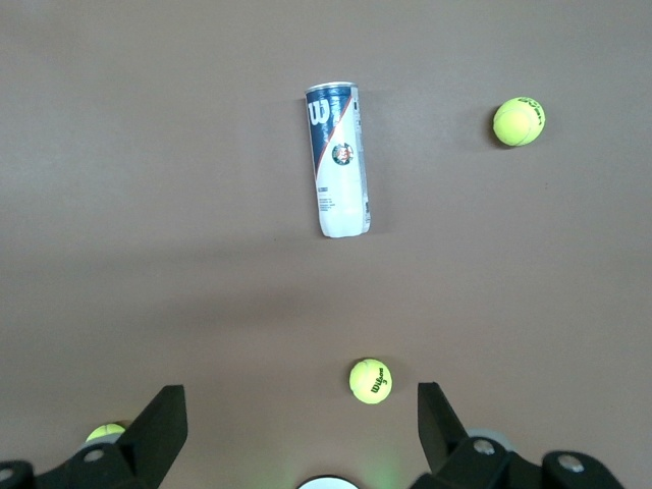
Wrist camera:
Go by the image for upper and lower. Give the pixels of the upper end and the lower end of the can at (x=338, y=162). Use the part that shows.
(x=331, y=83) and (x=345, y=236)
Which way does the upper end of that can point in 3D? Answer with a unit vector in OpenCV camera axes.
[-0.10, -0.98, -0.19]
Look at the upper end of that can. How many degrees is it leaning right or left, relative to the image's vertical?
5° left
